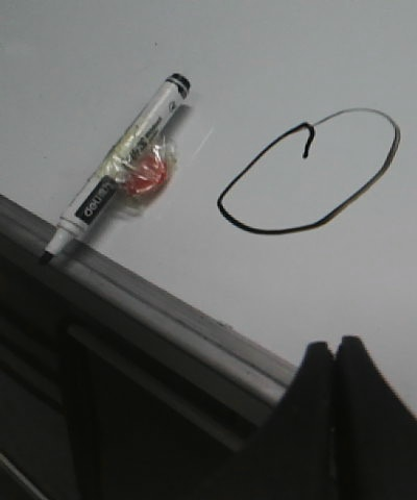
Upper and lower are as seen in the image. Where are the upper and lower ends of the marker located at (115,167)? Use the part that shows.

(184,76) and (42,263)

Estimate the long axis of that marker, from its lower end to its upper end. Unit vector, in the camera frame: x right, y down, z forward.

(0.50, -0.83, 0.24)

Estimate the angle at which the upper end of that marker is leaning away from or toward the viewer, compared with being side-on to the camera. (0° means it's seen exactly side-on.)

Away from the viewer by 17°

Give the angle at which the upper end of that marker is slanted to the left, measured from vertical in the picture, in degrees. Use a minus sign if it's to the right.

-37

